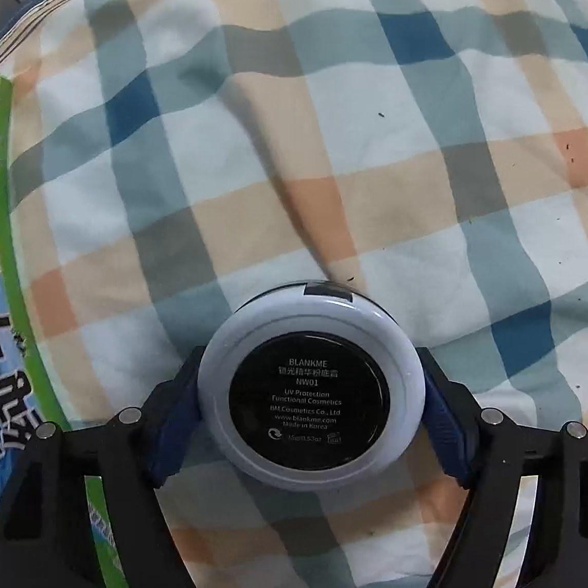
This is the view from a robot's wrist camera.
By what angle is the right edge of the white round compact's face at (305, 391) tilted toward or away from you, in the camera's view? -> 5 degrees toward me
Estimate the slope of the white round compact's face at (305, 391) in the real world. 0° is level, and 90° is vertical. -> 4 degrees
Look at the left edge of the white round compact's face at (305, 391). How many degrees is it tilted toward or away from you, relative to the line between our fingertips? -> 4 degrees away from me
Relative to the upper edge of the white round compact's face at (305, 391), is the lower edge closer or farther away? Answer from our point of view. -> farther away
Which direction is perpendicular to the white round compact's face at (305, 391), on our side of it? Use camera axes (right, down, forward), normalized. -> x=-0.12, y=0.09, z=-0.99
